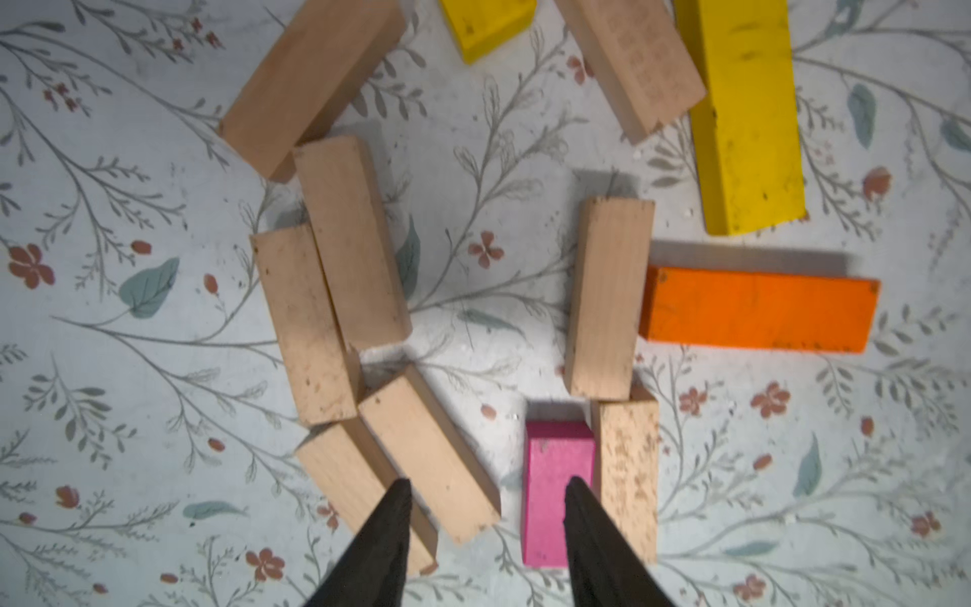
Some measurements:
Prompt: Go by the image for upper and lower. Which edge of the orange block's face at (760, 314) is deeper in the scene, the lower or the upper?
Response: lower

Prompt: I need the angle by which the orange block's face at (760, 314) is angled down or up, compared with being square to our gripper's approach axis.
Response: 15° up

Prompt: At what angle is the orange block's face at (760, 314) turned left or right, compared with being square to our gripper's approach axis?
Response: 0°

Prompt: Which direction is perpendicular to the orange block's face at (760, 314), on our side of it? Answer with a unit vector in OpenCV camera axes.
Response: (0.00, 0.21, -0.98)

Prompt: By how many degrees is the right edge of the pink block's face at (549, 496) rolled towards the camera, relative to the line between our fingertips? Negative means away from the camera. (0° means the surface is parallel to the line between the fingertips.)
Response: 1

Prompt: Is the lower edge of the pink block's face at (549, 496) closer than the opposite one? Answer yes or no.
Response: no

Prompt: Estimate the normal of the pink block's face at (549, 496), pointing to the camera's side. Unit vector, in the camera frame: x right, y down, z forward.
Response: (-0.02, 0.20, -0.98)

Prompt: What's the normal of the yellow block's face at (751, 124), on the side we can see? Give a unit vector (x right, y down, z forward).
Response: (0.00, 0.20, -0.98)

